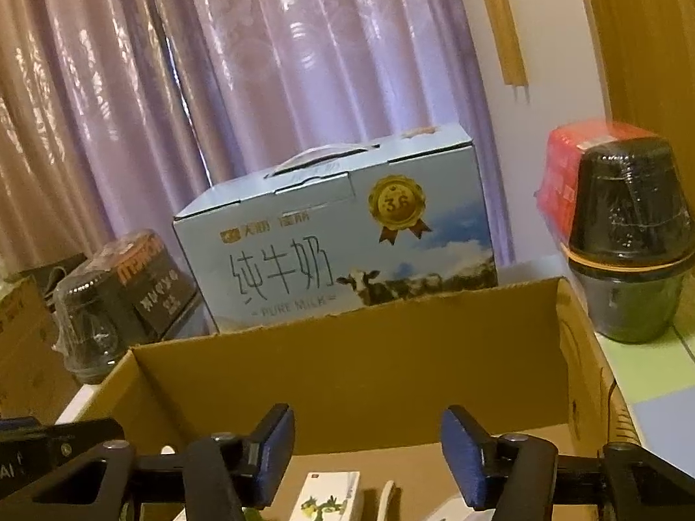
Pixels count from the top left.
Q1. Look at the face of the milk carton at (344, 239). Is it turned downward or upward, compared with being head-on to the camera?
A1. down

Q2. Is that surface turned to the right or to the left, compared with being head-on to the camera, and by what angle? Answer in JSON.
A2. {"direction": "left", "degrees": 7}

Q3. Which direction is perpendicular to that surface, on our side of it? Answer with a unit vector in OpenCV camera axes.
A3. (-0.11, 0.38, -0.92)

